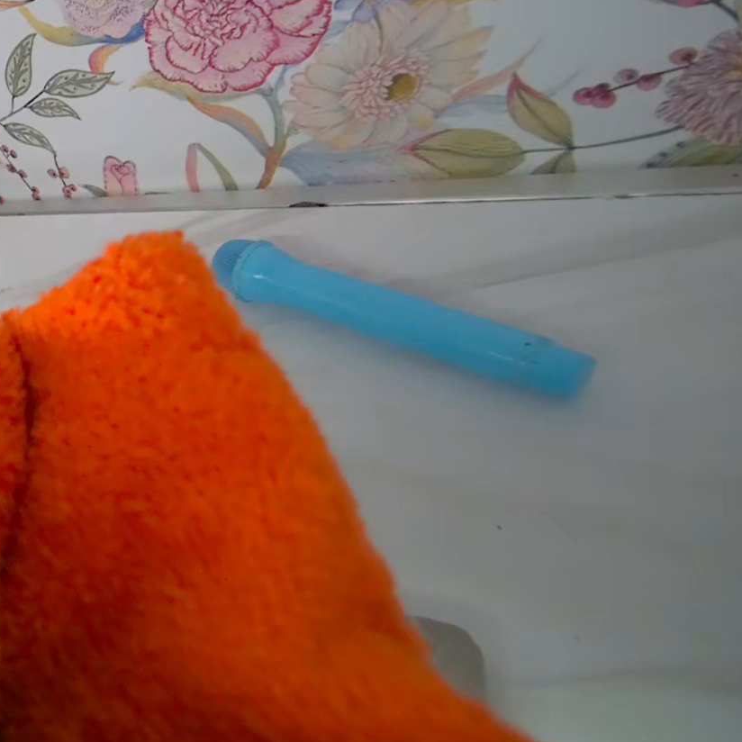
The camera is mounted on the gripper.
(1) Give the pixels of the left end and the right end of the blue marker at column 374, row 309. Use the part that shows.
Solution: column 215, row 255 and column 586, row 382
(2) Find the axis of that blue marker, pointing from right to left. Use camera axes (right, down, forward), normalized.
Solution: [-0.85, -0.42, 0.32]
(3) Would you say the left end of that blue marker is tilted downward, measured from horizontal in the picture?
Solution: No
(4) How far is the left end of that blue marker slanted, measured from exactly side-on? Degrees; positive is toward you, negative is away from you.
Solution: -21
